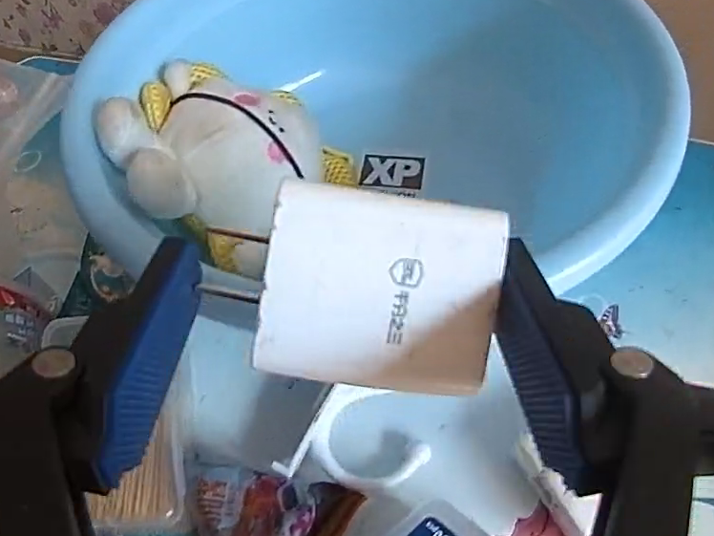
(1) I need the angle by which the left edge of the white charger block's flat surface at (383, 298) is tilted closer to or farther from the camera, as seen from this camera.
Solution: closer by 3°
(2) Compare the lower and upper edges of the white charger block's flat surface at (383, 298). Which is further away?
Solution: lower
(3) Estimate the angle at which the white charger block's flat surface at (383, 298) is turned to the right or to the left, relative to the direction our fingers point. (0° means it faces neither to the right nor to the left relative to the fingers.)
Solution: left by 1°
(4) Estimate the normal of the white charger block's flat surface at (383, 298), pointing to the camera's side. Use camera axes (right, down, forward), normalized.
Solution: [0.01, 0.12, -0.99]
